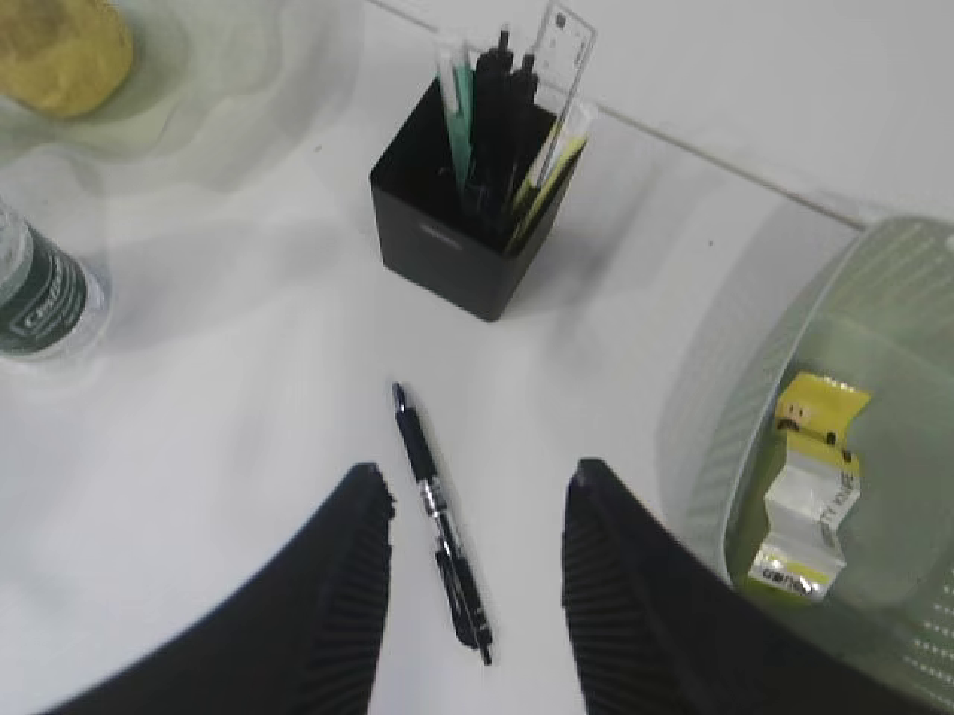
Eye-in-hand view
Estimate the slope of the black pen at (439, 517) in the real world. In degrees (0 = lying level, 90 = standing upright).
1°

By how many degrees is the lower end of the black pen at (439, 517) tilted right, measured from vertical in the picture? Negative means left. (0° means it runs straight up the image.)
17

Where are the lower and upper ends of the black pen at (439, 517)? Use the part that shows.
(485, 666) and (396, 382)

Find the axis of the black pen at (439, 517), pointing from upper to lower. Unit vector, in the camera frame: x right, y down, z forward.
[0.32, 0.92, -0.21]

